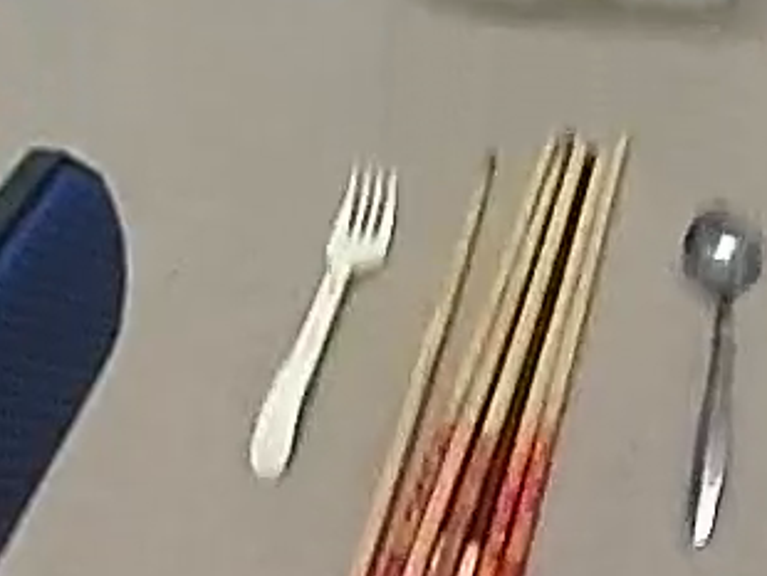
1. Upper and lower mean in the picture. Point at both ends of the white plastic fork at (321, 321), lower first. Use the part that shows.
(252, 475) and (391, 167)
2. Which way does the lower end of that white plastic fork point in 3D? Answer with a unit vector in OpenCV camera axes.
[-0.29, 0.68, -0.67]
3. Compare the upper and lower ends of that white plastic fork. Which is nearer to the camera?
lower
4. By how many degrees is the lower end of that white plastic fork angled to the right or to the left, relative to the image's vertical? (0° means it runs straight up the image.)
left by 24°
